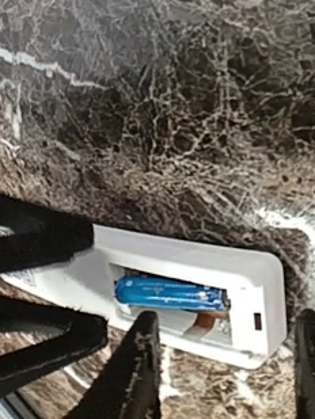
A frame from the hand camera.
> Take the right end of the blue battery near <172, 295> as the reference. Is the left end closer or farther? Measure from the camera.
farther
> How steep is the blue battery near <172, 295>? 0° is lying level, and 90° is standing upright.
5 deg
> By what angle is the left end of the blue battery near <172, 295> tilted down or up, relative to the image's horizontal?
up by 7 deg
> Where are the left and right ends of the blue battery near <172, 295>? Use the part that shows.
<115, 287> and <229, 301>
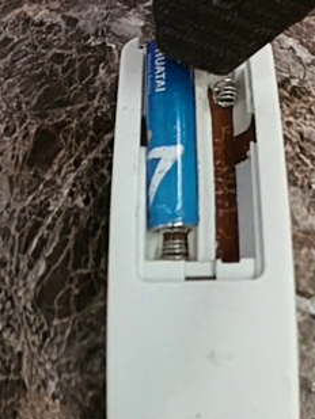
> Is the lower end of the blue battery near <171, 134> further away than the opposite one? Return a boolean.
false
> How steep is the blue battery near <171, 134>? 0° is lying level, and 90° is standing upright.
7 deg
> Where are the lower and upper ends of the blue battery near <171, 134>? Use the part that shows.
<175, 229> and <168, 40>
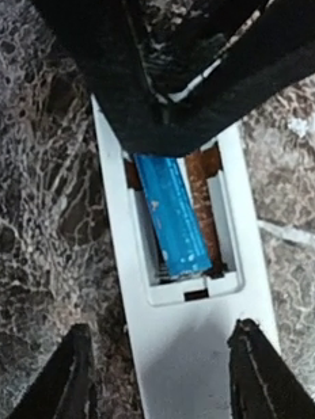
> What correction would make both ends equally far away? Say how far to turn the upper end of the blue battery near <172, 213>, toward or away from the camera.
turn it toward the camera by 9 deg
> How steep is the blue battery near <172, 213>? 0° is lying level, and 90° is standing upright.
5 deg
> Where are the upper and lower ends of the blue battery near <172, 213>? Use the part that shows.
<152, 149> and <191, 276>
